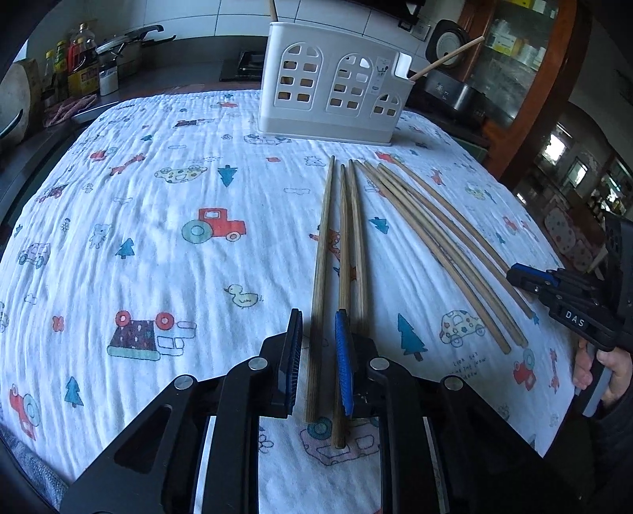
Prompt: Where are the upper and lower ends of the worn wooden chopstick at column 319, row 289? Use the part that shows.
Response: column 329, row 155 and column 309, row 422

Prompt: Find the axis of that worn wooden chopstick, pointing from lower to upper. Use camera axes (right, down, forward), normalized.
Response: x=0.07, y=-0.79, z=0.61

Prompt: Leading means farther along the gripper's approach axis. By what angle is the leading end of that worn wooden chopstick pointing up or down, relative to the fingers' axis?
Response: 36° up

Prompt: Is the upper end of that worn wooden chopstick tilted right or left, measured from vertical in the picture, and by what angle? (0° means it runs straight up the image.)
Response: 4° right

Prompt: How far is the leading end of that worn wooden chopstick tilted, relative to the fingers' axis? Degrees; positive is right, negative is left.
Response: 5

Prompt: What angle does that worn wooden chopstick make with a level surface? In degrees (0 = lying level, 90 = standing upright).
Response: 2°

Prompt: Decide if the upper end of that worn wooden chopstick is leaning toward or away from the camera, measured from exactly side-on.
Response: away from the camera

